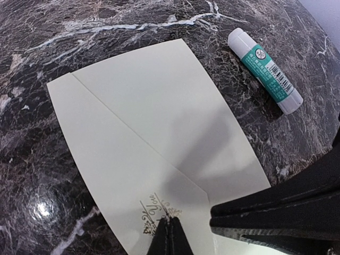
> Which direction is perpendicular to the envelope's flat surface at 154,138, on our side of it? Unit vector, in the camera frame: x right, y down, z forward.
x=0.26, y=-0.29, z=-0.92
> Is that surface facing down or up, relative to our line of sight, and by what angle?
up by 13°
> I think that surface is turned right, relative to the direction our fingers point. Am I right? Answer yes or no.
yes
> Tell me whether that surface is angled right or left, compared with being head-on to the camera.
right
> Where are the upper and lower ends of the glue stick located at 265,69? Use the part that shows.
230,32 and 295,110
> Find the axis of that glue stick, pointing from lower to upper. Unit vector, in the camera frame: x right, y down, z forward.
x=-0.65, y=-0.76, z=0.05
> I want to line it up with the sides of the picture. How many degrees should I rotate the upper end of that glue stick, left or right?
turn it right by 40°
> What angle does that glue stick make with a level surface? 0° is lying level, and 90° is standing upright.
0°
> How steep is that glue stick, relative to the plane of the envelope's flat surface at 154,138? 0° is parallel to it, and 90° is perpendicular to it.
0°
